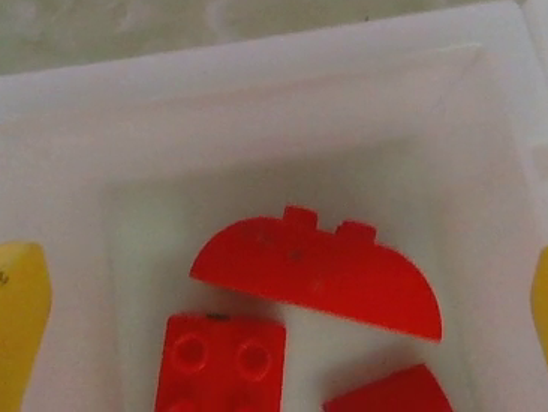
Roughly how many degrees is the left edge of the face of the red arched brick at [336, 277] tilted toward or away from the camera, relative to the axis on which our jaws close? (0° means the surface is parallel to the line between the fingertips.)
2° toward

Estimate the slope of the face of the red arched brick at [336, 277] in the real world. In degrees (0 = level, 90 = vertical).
2°

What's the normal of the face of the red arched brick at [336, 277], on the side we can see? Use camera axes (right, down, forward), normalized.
[0.00, -0.14, -0.99]

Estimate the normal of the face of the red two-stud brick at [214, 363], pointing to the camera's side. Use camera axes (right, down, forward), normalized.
[0.05, -0.10, -0.99]

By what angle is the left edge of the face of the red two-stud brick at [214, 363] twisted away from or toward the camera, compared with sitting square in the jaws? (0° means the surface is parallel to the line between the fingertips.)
4° toward

